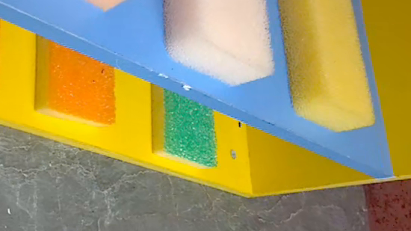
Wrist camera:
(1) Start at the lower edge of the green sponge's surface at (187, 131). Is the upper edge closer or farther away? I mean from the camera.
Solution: farther away
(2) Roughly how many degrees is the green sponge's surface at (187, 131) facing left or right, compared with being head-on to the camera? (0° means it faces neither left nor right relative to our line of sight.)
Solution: right by 50°
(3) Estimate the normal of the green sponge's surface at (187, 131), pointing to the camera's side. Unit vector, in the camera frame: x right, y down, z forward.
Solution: x=0.77, y=-0.21, z=-0.60
